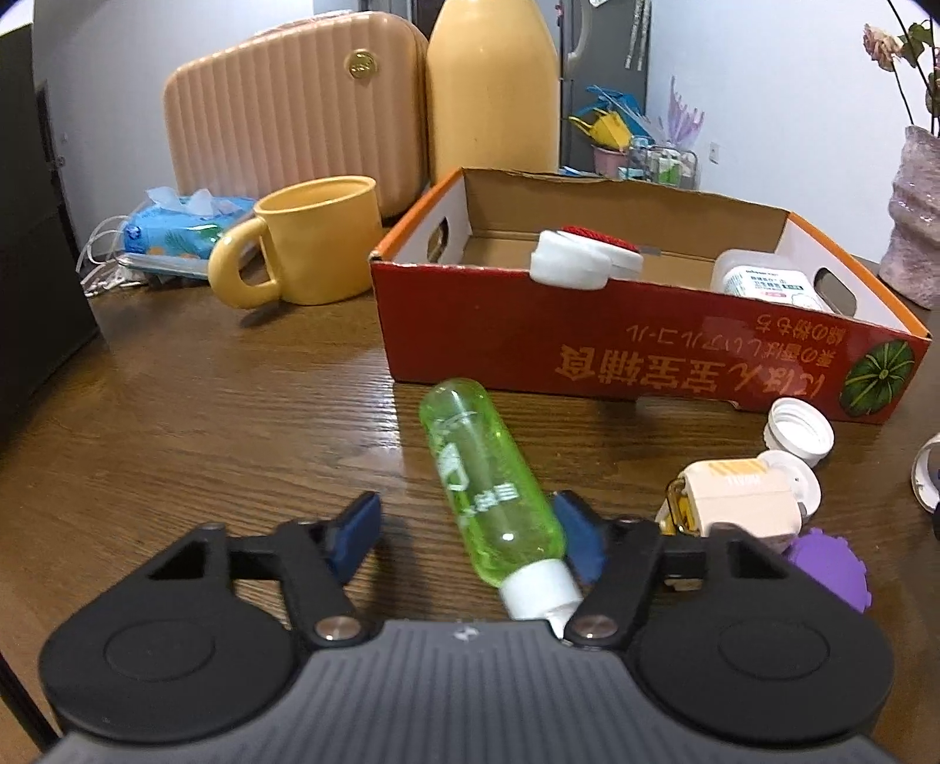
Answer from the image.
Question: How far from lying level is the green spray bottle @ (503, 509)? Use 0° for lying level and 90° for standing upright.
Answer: 6 degrees.

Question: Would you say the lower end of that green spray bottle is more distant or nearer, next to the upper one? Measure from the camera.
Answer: Nearer.

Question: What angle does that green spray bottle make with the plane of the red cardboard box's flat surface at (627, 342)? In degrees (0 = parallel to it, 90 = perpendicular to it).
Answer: 61 degrees.

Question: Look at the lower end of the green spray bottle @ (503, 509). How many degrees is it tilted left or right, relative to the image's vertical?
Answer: 24 degrees right.

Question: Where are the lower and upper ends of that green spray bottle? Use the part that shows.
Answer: (561, 636) and (445, 381)

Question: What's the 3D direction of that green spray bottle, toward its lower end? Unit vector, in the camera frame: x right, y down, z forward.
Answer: x=0.33, y=0.67, z=-0.67

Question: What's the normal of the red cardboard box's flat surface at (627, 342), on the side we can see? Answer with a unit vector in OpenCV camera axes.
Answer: x=-0.16, y=0.66, z=-0.73

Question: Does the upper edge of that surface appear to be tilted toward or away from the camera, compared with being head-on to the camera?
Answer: Toward the camera.

